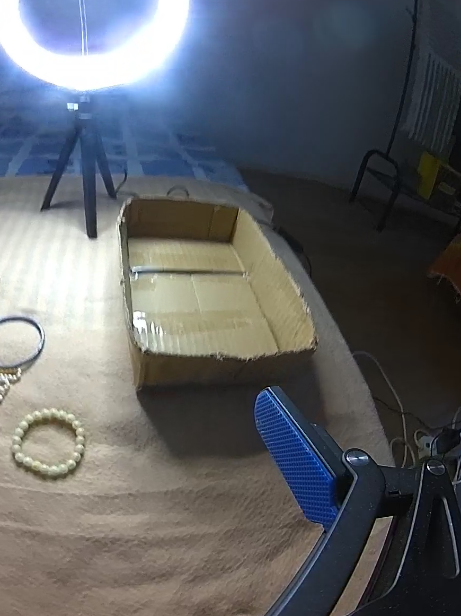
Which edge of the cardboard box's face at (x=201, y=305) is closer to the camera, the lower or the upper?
Lower

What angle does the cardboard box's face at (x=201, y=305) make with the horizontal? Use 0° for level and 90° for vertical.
1 deg

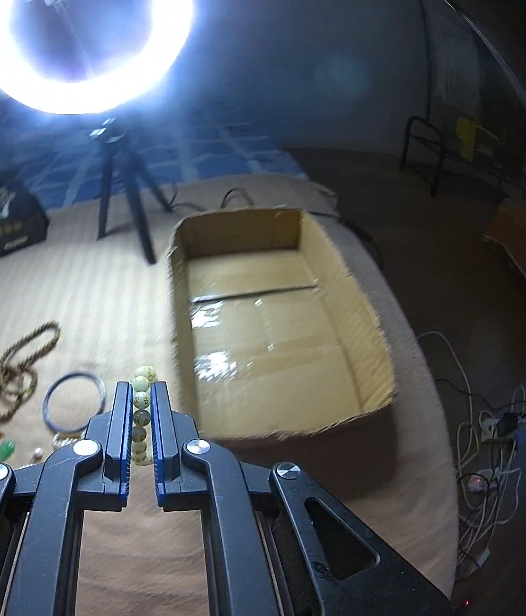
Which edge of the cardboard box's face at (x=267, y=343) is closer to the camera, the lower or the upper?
Lower

